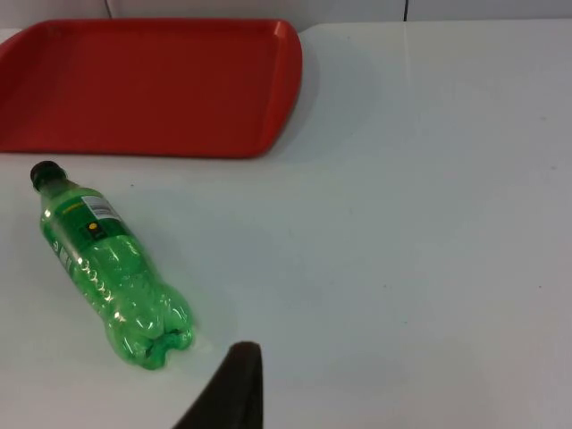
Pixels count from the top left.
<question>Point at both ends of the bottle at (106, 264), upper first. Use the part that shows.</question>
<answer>(37, 164) and (170, 359)</answer>
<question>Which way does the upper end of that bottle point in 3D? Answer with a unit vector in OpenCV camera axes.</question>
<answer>x=-0.61, y=-0.64, z=0.47</answer>
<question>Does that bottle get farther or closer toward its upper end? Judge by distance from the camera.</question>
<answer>farther</answer>
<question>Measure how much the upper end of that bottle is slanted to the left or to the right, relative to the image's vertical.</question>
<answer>left by 34°</answer>
